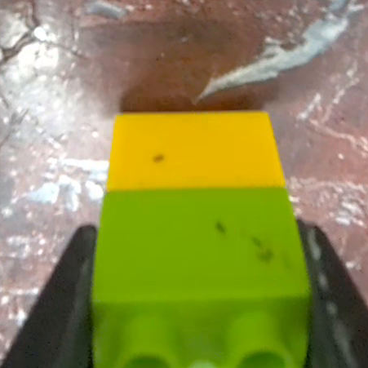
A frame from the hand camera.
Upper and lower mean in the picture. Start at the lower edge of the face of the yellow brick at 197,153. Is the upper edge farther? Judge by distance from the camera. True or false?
true
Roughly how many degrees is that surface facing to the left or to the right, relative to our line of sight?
right by 1°
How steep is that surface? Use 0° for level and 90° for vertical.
86°
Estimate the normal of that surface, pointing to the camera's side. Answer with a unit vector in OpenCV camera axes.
(0.00, -0.77, -0.64)
